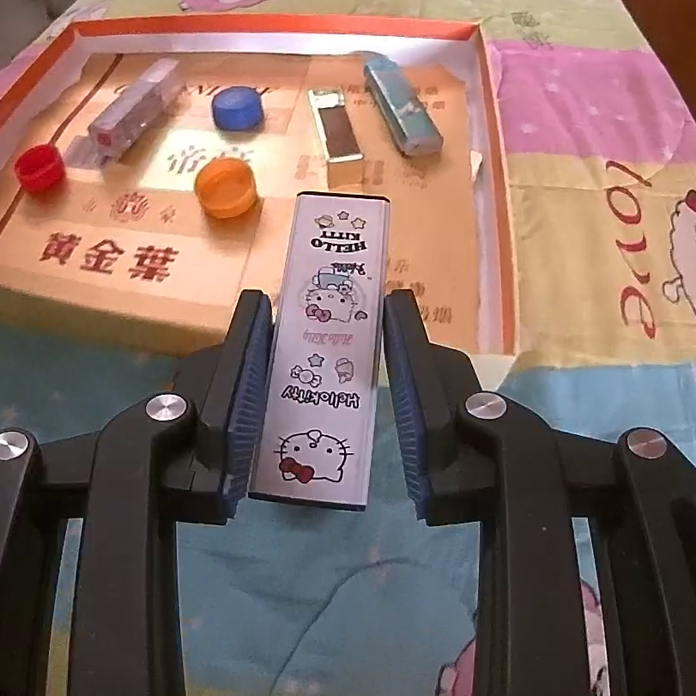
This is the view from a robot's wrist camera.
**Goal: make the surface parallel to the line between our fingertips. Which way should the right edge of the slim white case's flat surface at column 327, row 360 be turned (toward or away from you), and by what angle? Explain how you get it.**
Normal (right, down, forward): x=0.01, y=-0.30, z=-0.96
Line between the fingertips: x=1.00, y=0.00, z=0.03
Result: turn it away from me by 1°

